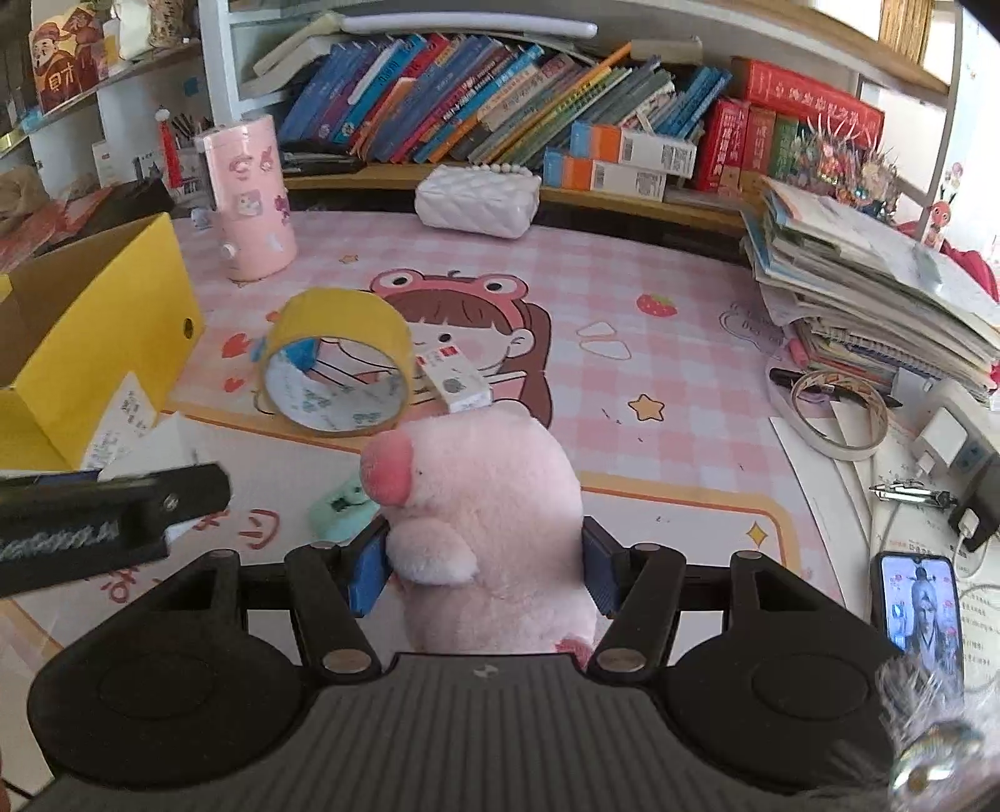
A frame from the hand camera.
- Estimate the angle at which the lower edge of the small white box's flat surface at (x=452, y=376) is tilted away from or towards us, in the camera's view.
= towards us by 47 deg
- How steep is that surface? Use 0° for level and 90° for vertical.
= 2 deg
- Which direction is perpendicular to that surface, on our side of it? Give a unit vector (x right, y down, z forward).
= [0.00, -0.69, -0.72]
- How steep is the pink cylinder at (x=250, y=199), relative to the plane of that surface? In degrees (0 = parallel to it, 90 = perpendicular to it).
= 89 deg
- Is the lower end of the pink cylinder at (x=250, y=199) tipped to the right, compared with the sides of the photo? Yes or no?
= yes
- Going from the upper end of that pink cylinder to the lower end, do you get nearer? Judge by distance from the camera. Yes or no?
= no
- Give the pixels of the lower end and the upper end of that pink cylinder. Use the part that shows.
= (x=270, y=276) and (x=233, y=122)
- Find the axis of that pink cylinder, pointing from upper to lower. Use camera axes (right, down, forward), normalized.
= [-0.01, 0.71, 0.71]
